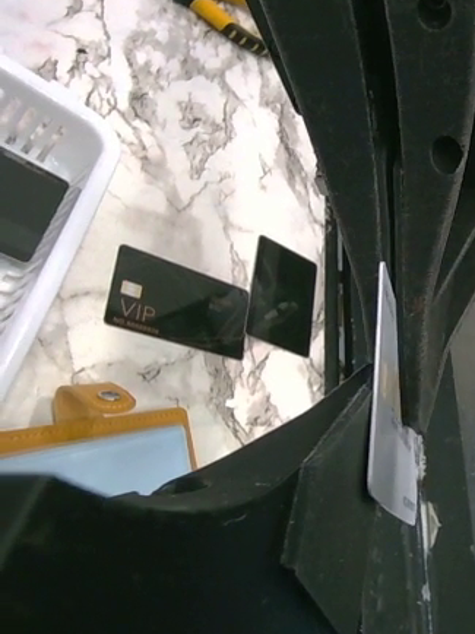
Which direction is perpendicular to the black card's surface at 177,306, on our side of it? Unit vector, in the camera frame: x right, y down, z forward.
(0.53, -0.36, -0.77)

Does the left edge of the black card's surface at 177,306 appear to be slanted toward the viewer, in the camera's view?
Yes

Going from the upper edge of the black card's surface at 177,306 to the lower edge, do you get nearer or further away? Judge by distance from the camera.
Nearer

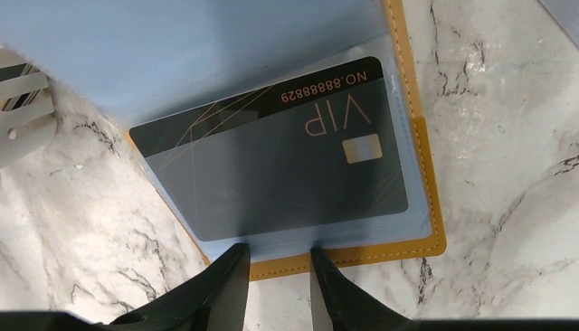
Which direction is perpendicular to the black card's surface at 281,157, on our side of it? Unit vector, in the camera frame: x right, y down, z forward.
(-0.15, 0.42, -0.90)

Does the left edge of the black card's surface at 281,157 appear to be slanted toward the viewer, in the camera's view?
No

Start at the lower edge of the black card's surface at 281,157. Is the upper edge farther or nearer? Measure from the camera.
Nearer

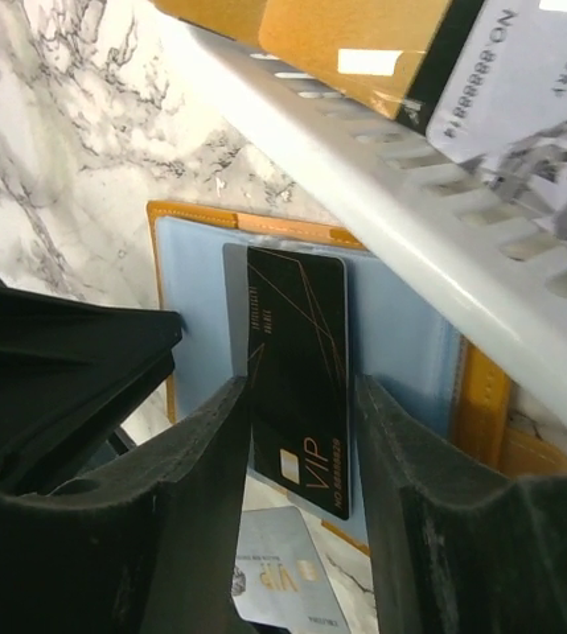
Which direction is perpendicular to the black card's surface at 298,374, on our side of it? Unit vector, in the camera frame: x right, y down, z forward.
(-0.72, 0.24, -0.65)

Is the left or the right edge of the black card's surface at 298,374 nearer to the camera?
The right edge

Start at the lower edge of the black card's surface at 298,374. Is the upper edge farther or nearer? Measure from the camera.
Nearer

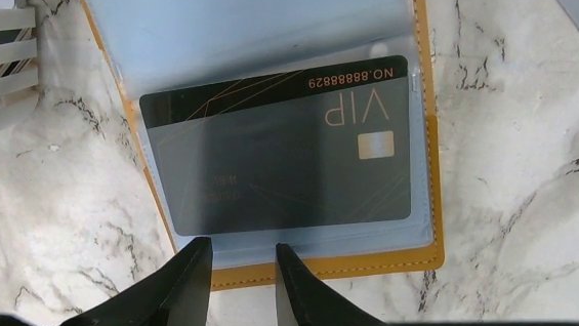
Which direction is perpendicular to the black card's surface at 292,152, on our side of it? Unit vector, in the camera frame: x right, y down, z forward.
(-0.09, 0.34, -0.94)

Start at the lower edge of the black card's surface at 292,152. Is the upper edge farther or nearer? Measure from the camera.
Nearer

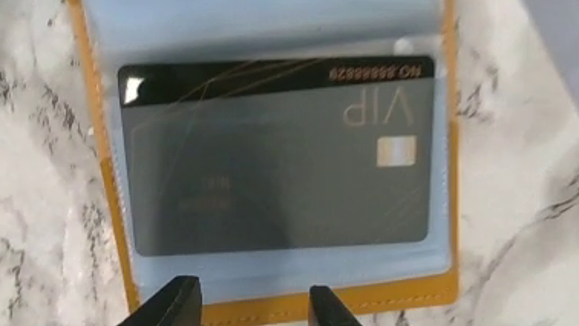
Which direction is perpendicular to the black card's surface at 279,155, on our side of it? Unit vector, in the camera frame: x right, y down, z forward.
(0.10, 0.21, -0.97)

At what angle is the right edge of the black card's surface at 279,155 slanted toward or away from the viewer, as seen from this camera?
5 degrees away from the viewer

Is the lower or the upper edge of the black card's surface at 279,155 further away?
The lower edge

